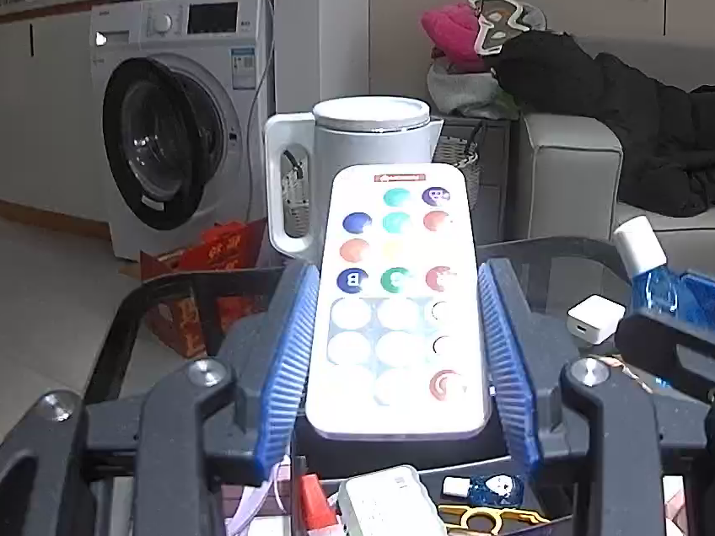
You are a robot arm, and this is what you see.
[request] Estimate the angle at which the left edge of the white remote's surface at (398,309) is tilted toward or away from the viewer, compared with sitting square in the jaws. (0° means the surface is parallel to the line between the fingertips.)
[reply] Away by 6 deg
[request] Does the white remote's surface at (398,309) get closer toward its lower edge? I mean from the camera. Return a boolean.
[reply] True
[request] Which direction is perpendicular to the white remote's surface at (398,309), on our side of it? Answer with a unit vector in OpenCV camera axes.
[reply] (-0.14, -0.60, -0.78)
